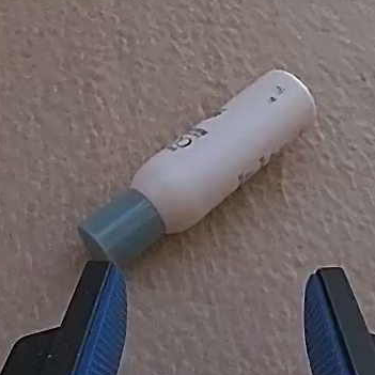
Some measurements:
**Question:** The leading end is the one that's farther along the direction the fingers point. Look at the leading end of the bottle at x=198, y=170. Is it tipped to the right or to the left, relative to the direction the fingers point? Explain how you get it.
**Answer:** Ends: right x=304, y=84; left x=91, y=255
Axis, left to right (right, down, forward): x=0.74, y=-0.60, z=0.30
Fingers: x=0.03, y=-0.38, z=0.93
Result: to the right

